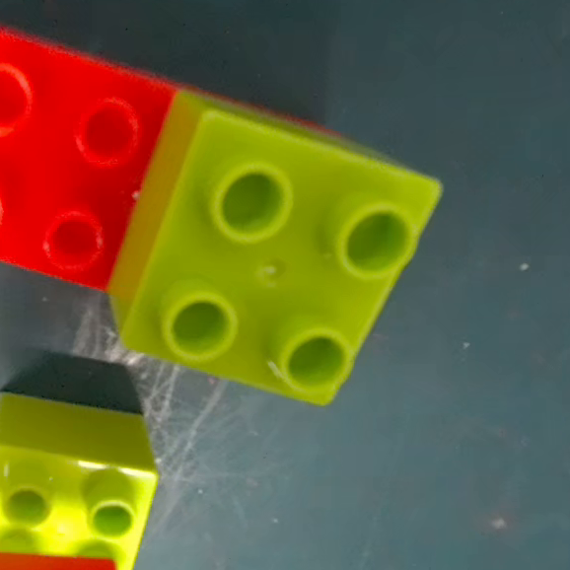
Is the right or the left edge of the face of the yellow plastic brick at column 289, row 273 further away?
the right edge
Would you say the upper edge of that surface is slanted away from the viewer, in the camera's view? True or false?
false
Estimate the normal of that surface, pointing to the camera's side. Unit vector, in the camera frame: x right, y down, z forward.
x=0.33, y=0.31, z=-0.89
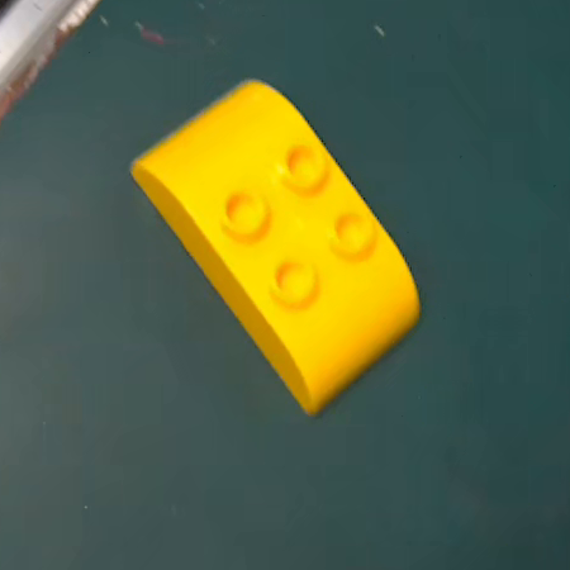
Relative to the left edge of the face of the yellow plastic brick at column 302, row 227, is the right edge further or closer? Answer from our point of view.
further
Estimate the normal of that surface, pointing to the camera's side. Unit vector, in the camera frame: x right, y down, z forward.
x=0.22, y=-0.24, z=-0.95
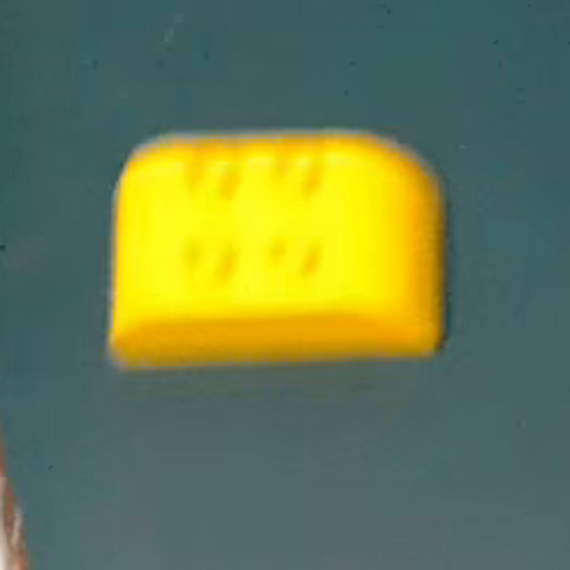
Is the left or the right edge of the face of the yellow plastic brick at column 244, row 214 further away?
the left edge
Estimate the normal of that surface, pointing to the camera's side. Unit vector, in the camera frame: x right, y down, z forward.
x=-0.29, y=-0.46, z=-0.84
